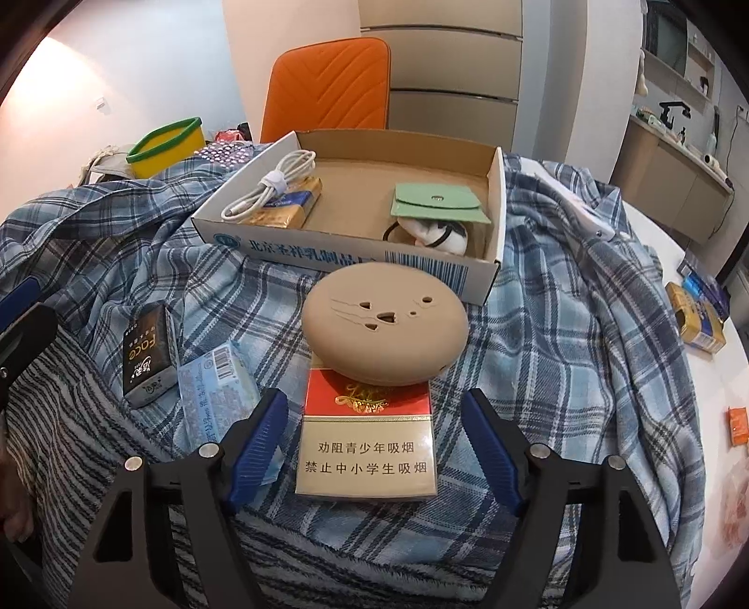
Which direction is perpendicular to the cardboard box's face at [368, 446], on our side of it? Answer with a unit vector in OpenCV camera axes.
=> (-0.06, -0.67, -0.74)
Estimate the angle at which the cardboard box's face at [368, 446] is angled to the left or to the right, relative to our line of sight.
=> left by 4 deg
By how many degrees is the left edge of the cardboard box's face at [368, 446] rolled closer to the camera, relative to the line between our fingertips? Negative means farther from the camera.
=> -4
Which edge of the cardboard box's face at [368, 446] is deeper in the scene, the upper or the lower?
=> upper
